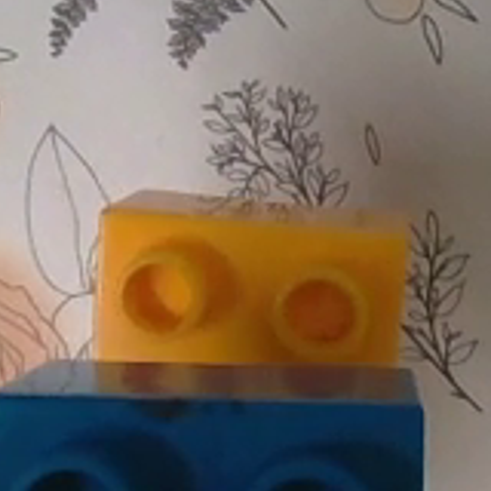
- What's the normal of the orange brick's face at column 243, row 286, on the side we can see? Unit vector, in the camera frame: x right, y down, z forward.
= x=-0.06, y=0.05, z=-1.00
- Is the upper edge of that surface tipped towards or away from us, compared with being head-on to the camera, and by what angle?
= 5° towards us
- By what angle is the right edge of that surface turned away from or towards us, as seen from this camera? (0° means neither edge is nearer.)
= 3° towards us
